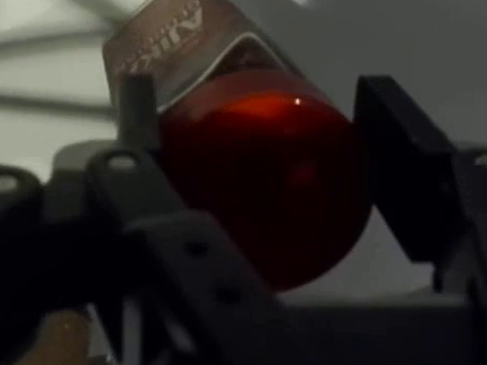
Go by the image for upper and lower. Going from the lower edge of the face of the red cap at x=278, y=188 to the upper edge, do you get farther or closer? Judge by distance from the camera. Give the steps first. Normal (right, down, forward): x=0.20, y=0.36, z=-0.91
Result: Closer.
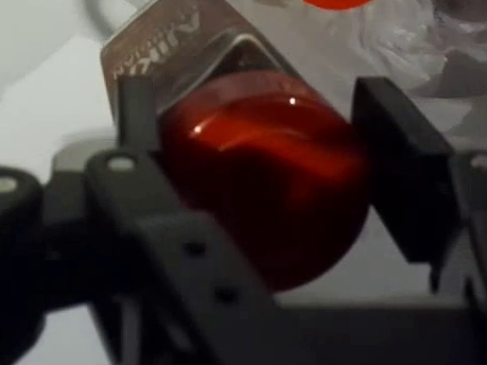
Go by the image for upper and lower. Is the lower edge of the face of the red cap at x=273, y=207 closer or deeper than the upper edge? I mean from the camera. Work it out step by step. Normal (right, down, forward): x=0.13, y=0.48, z=-0.87
Result: Deeper.
